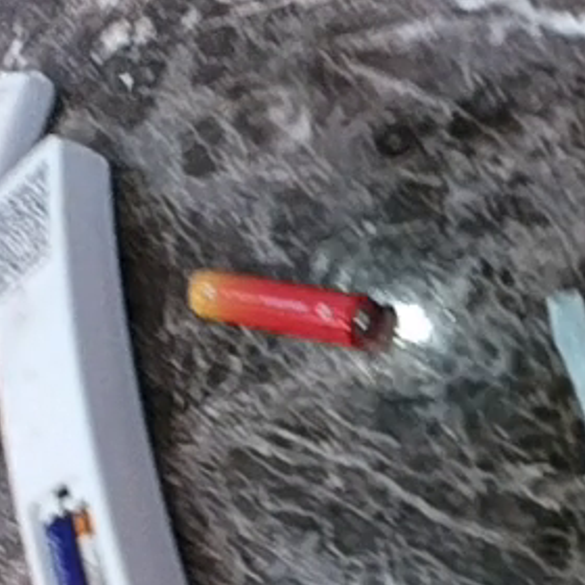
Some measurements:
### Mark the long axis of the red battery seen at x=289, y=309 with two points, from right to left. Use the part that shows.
x=390, y=326 and x=187, y=292

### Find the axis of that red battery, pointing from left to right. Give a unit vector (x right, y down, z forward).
x=0.79, y=0.13, z=-0.59

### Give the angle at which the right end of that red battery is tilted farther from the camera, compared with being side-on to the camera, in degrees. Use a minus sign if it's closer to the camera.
-37

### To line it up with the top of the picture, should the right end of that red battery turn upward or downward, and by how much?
Turn it 10° up.

